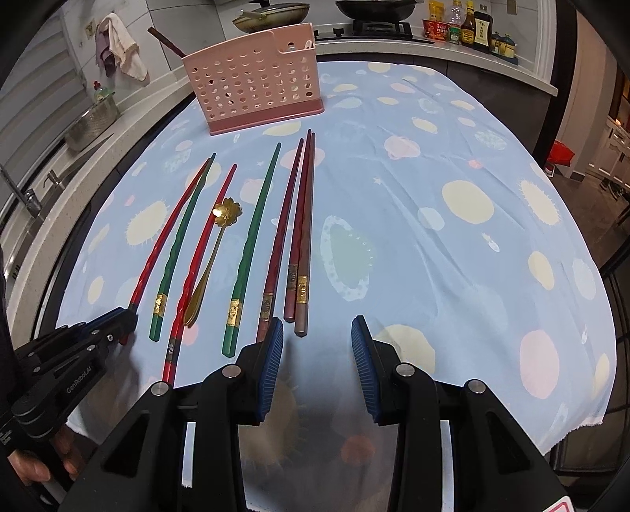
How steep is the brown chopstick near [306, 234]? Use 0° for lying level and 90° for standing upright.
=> 0°.
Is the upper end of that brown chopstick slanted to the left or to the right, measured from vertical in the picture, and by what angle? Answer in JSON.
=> {"direction": "right", "degrees": 4}
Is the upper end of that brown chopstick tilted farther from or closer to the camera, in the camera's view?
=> Farther.
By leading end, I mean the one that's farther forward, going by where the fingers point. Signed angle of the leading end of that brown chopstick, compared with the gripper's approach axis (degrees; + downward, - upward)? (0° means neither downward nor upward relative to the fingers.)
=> -44
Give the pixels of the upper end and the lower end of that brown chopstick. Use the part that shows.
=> [313, 132] and [300, 336]
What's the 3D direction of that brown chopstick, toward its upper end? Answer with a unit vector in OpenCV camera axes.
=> x=0.03, y=-0.84, z=0.55
